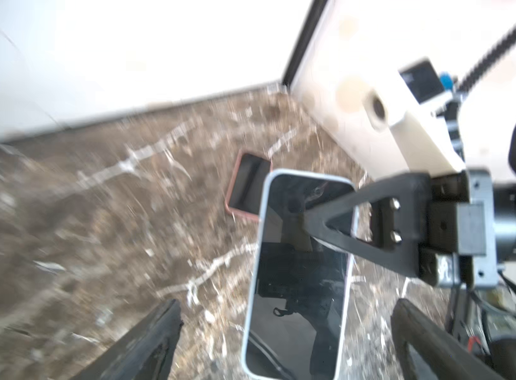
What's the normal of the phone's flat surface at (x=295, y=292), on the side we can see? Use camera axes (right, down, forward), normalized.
x=-0.16, y=-0.07, z=-0.98
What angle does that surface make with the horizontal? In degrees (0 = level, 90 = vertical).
39°
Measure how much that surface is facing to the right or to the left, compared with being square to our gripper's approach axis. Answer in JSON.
{"direction": "left", "degrees": 3}
